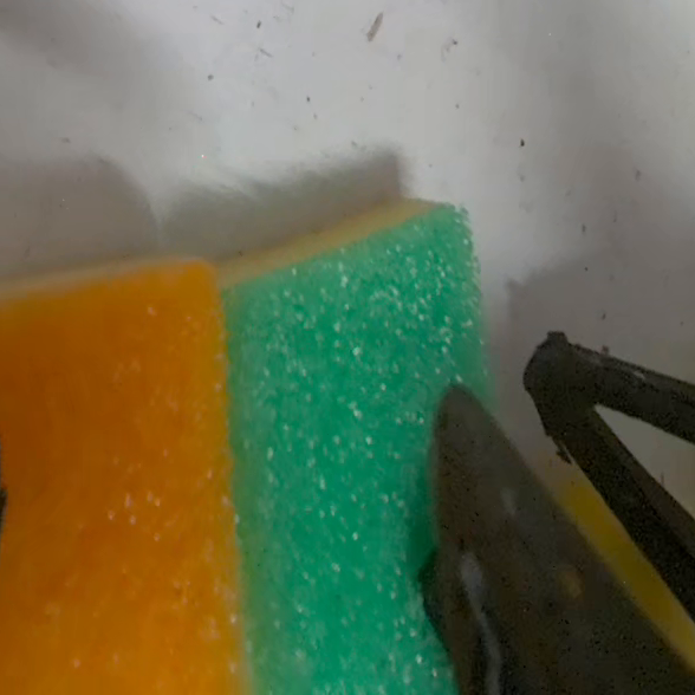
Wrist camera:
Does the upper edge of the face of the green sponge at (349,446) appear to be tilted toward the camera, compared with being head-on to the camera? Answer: yes
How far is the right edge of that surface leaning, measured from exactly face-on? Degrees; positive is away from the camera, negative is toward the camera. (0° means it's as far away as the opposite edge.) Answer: 47
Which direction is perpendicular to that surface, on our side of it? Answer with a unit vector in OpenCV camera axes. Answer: [0.71, 0.20, -0.68]
